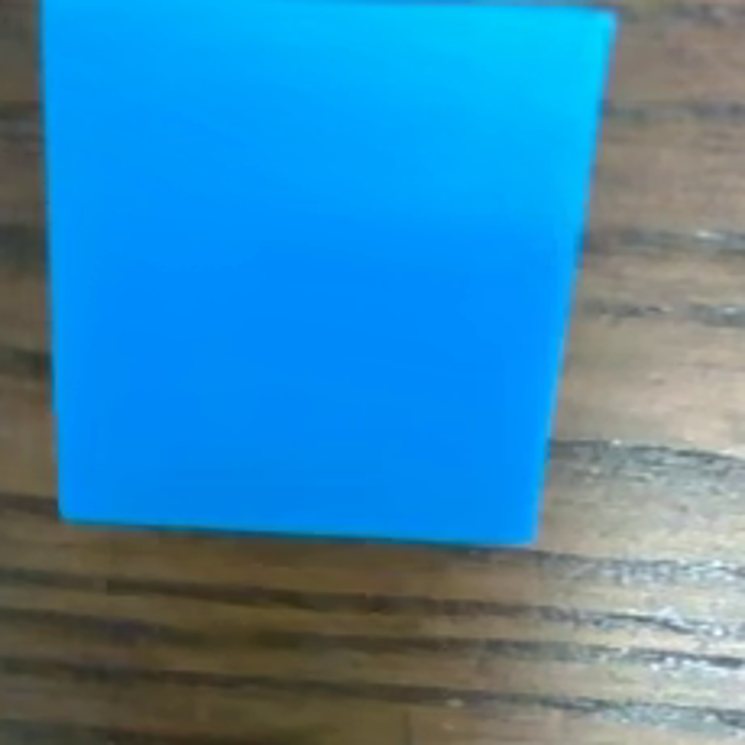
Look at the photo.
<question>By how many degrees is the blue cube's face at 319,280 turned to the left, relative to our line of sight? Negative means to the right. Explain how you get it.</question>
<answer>Normal (right, down, forward): (0.05, 0.14, -0.99)
Result: 0</answer>
